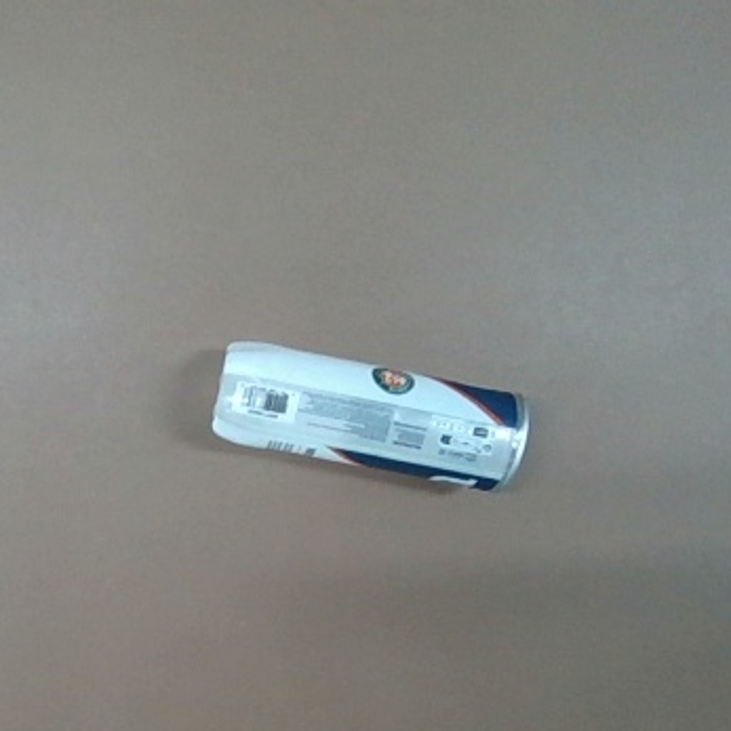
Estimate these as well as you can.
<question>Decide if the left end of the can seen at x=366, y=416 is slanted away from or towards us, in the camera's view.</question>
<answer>Towards us.</answer>
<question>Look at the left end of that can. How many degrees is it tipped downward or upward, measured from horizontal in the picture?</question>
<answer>Upward by 13 deg.</answer>
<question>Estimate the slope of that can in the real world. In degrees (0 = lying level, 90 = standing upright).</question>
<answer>1 deg.</answer>
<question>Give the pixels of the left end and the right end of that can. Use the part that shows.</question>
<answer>x=219, y=384 and x=523, y=451</answer>
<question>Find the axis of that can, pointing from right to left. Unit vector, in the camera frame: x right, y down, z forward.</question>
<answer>x=-0.96, y=-0.23, z=-0.17</answer>
